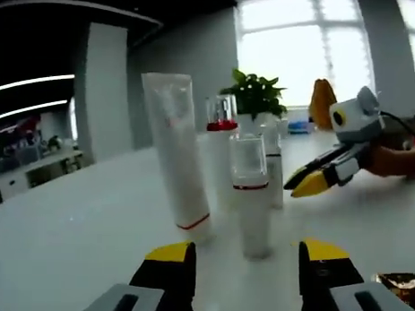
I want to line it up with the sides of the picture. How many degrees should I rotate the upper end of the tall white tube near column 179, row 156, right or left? Turn it 10° right.
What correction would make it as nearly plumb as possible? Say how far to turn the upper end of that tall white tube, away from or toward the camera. Turn it 1° toward the camera.
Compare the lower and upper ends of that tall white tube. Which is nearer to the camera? Upper.
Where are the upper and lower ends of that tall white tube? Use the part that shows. column 167, row 69 and column 199, row 241
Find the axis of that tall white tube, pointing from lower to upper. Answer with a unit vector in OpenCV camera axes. (-0.15, -0.97, -0.20)
